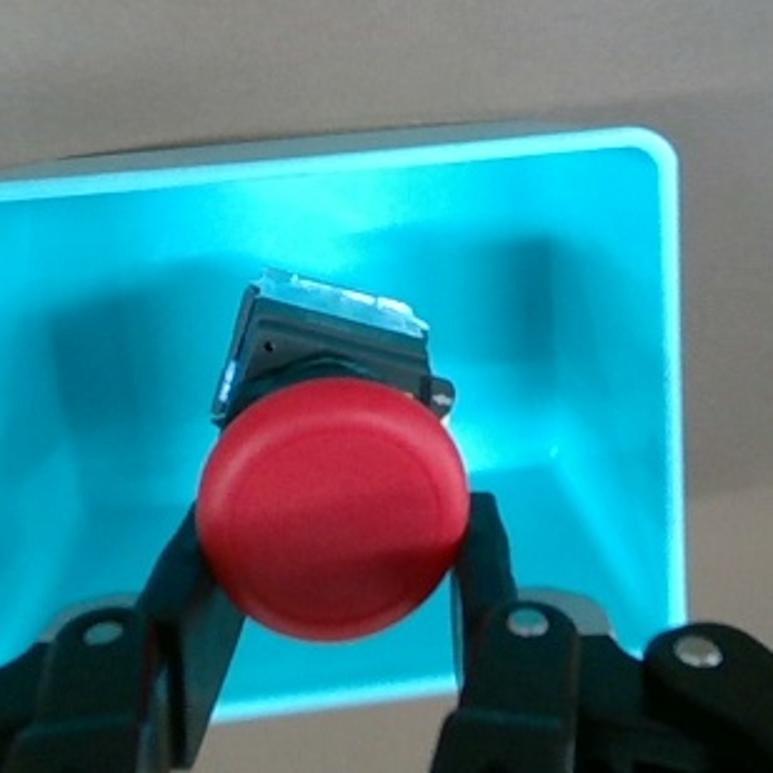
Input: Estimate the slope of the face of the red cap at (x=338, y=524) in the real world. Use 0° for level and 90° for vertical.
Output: 4°
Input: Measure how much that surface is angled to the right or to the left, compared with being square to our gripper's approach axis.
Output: right by 5°
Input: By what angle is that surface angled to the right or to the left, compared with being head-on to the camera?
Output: right by 1°
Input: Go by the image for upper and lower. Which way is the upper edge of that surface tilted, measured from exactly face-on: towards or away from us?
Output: towards
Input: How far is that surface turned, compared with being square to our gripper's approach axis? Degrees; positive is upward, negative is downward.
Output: -2
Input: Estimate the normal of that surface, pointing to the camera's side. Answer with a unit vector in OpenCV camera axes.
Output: [0.07, 0.32, -0.94]
